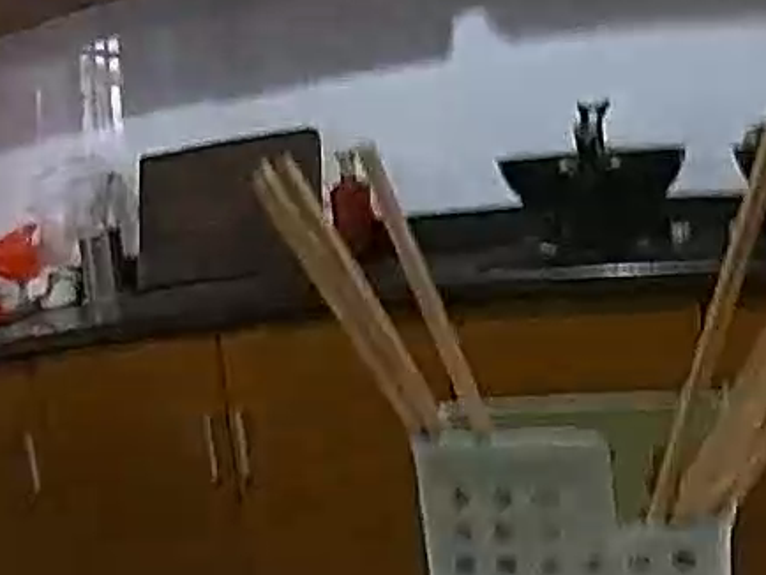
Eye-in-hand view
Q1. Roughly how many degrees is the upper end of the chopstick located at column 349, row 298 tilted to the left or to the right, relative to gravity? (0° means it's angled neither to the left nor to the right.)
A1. 26 degrees to the left

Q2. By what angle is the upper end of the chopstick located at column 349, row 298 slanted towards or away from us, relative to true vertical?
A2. 8 degrees towards us

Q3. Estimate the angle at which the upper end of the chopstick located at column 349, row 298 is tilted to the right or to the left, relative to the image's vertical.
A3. 31 degrees to the left

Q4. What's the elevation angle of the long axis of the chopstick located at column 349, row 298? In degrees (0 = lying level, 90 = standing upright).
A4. 63 degrees

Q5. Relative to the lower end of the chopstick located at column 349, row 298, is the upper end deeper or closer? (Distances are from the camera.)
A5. closer

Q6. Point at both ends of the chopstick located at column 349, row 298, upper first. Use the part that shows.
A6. column 266, row 162 and column 433, row 434

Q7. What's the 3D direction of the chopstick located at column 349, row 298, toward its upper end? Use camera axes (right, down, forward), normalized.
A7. (-0.50, -0.84, -0.20)

